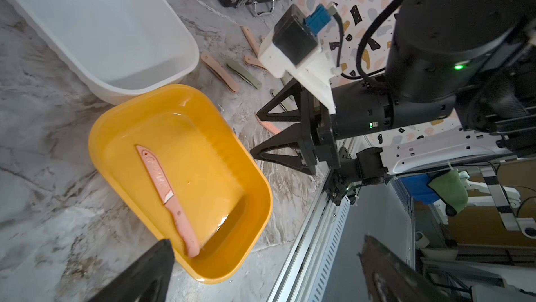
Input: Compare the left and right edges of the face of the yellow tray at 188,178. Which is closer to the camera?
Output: the left edge
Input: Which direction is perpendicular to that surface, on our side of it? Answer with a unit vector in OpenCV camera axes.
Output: x=0.61, y=-0.26, z=-0.75
